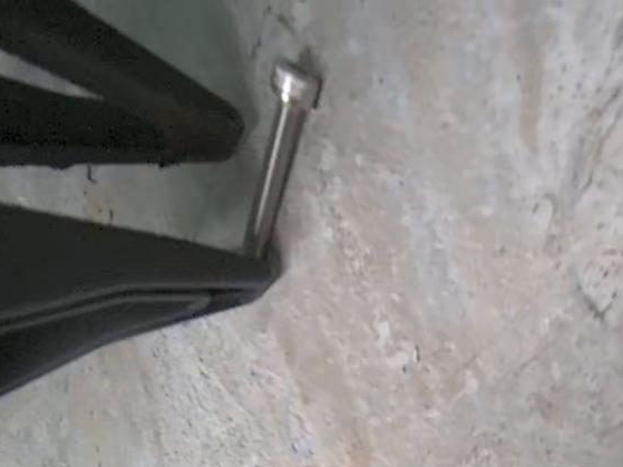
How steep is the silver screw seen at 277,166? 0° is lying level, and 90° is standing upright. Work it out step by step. Ends: upper 303,69; lower 253,256
Axis, lower to upper (right, down, forward): x=0.36, y=-0.91, z=-0.21
Up: x=-0.78, y=-0.16, z=-0.61
Result: 1 deg
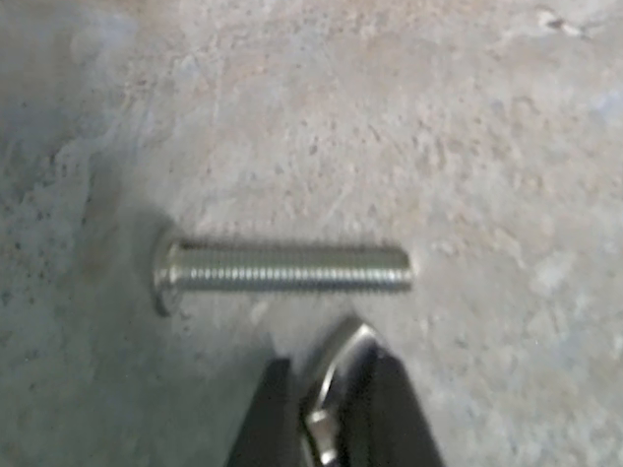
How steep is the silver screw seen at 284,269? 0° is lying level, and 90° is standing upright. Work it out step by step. Ends: right 412,272; left 152,267
Axis, left to right (right, down, forward): x=0.97, y=0.01, z=-0.23
Up: x=-0.23, y=0.33, z=-0.91
Result: 1 deg
